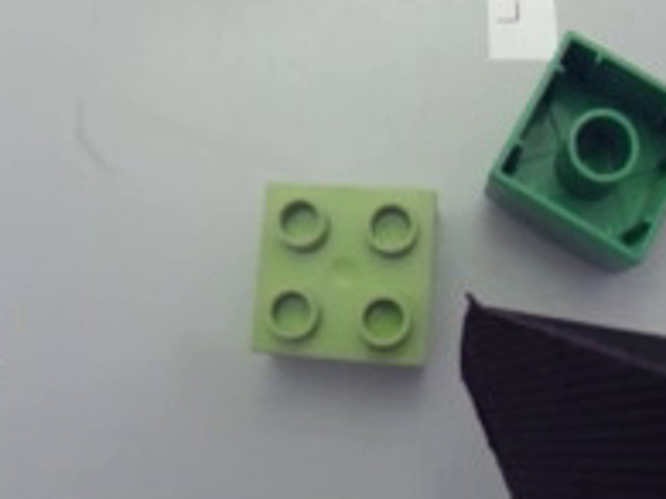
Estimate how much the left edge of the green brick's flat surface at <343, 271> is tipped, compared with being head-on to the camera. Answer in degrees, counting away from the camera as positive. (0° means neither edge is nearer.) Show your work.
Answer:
Normal (right, down, forward): x=-0.11, y=-0.12, z=-0.99
Result: 6
